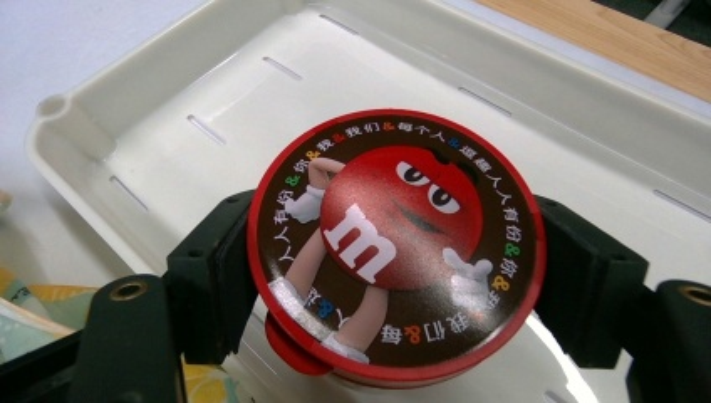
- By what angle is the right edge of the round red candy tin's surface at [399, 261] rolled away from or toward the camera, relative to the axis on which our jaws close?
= 0°
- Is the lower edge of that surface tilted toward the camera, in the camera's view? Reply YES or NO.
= YES
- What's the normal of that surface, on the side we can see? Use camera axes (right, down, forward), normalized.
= (0.00, -0.47, -0.88)
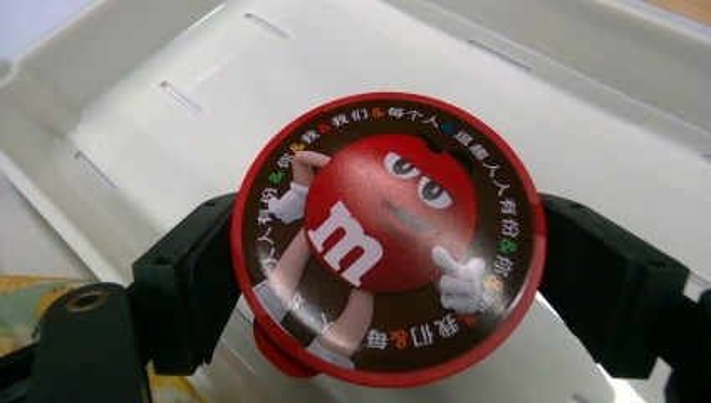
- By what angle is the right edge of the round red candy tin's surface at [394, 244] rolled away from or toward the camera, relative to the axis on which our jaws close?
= 5° toward
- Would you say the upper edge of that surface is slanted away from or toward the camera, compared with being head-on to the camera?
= Away
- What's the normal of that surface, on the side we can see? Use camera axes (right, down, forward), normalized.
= (-0.07, -0.37, -0.93)
